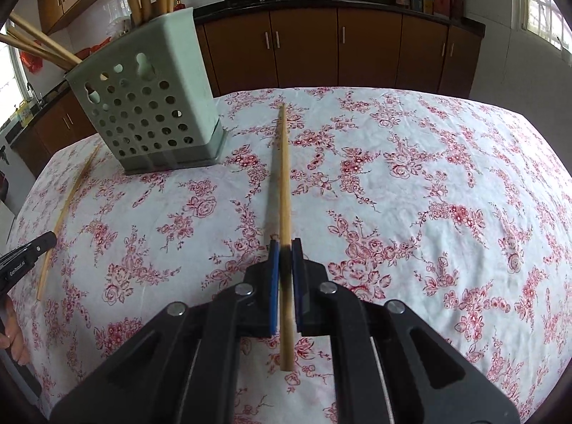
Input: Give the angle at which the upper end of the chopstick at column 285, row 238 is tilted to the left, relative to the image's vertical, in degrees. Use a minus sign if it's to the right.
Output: 1
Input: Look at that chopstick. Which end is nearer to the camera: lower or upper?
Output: The lower end.
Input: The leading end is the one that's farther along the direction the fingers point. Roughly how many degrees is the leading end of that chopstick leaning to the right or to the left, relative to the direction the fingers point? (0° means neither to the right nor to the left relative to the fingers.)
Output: To the left by 1°.
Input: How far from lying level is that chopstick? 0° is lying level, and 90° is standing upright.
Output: 1°.
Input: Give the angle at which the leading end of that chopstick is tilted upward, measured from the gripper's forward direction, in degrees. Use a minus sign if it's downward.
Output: 34
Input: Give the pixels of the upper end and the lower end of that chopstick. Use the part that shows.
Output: column 284, row 103 and column 286, row 370
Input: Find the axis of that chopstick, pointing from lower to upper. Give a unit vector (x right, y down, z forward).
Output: [-0.01, -0.81, 0.59]
